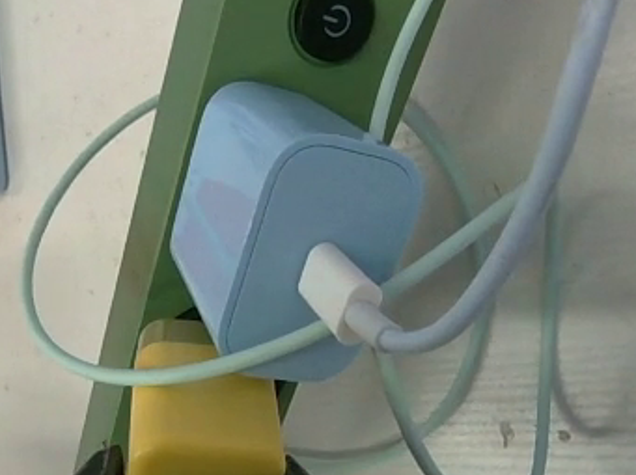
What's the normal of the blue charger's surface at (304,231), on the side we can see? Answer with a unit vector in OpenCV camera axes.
x=0.18, y=0.32, z=-0.93
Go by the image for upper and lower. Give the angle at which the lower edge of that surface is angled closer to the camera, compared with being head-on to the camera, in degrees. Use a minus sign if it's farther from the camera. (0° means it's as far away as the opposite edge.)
-19
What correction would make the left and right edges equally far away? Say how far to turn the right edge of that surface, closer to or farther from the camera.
Turn it 10° closer to the camera
